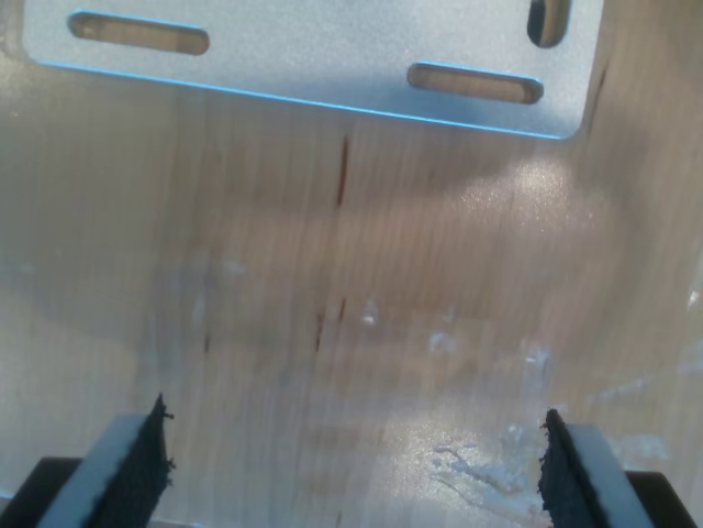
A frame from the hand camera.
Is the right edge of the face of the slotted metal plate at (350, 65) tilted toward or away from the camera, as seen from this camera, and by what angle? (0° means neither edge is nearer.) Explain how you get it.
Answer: Normal (right, down, forward): x=0.01, y=0.21, z=-0.98
Result: 0 deg
